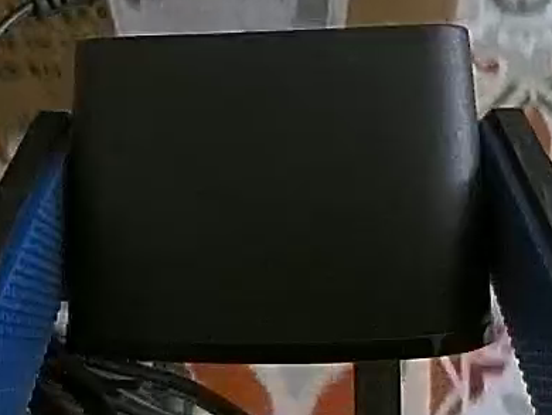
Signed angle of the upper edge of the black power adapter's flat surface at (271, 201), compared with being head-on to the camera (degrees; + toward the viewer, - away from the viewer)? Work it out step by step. Normal (right, down, forward): [-0.05, 0.03, -1.00]
Result: 2
